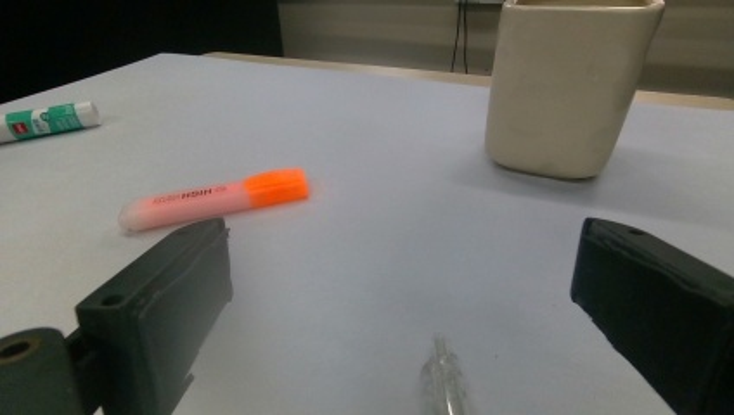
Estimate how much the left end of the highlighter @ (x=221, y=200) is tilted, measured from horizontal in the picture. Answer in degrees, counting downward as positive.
12
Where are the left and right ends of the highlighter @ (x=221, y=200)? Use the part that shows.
(x=119, y=222) and (x=308, y=182)
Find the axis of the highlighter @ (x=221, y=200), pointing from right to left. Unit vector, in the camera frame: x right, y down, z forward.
(-0.95, 0.22, -0.22)
